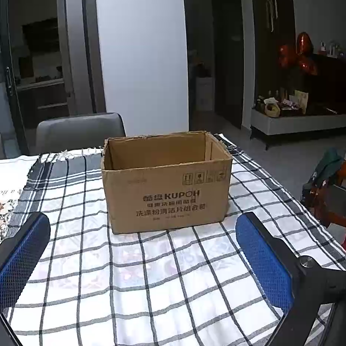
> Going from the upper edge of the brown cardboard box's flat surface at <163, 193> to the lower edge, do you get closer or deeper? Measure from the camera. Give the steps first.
Normal (right, down, forward): x=0.18, y=0.51, z=-0.84
Result: Deeper
